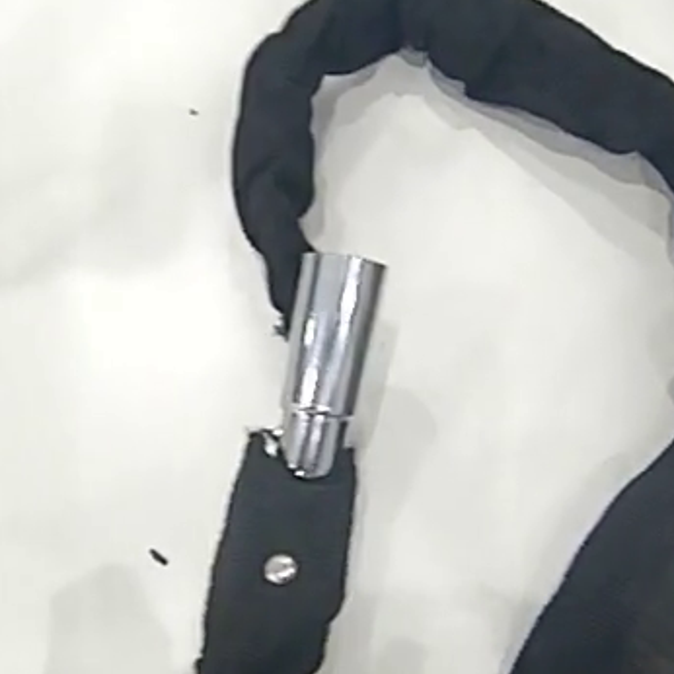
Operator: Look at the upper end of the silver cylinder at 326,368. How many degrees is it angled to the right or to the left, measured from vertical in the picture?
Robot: 11° to the right
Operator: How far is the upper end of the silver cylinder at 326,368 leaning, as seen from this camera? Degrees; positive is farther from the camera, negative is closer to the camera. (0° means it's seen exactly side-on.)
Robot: 4
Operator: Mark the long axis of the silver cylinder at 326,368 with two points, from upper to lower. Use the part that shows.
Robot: 348,254 and 304,479
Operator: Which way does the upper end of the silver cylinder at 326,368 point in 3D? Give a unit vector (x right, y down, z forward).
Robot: [0.18, -0.98, 0.11]
